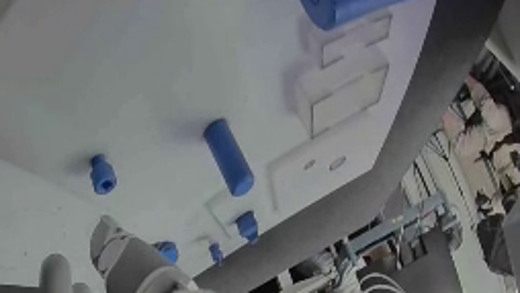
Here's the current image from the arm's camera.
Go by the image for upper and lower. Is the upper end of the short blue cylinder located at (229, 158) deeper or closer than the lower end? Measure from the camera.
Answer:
deeper
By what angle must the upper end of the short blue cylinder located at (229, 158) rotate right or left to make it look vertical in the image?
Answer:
turn it right by 27 degrees
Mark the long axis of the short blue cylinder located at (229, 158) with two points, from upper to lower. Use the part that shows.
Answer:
(211, 123) and (246, 193)
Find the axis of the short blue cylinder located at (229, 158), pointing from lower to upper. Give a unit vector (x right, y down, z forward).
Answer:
x=-0.48, y=-0.74, z=0.47
